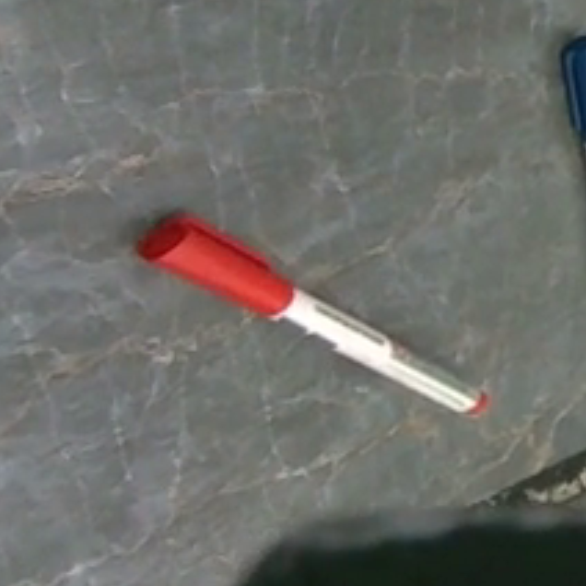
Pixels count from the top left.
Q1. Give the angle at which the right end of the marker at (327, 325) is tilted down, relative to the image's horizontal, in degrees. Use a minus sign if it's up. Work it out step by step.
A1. Ends: right (483, 411); left (152, 228)
Result: 29

